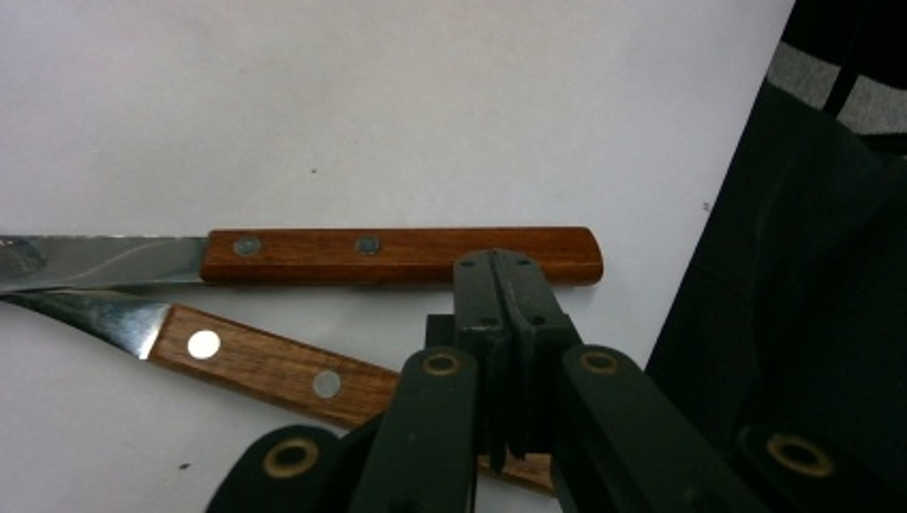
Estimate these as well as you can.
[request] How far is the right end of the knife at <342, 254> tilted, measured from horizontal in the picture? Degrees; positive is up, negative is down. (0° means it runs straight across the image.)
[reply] 3
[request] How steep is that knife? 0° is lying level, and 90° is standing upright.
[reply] 1°
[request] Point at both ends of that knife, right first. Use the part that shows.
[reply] <601, 241> and <0, 271>
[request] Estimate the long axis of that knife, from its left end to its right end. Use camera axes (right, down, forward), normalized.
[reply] [0.98, -0.05, 0.19]
